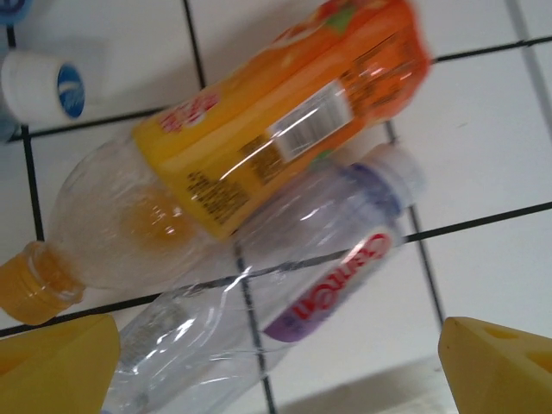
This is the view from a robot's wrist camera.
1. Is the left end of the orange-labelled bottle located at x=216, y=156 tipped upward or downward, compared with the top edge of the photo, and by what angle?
36° down
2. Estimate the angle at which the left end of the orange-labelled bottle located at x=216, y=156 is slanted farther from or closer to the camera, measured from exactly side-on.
1° closer
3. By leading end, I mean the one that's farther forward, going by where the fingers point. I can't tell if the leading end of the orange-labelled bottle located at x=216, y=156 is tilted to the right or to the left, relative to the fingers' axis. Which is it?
right
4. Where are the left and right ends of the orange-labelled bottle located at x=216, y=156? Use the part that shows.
x=4, y=309 and x=415, y=15
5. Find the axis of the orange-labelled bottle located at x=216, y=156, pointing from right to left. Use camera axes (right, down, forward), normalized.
x=-0.80, y=0.59, z=-0.07
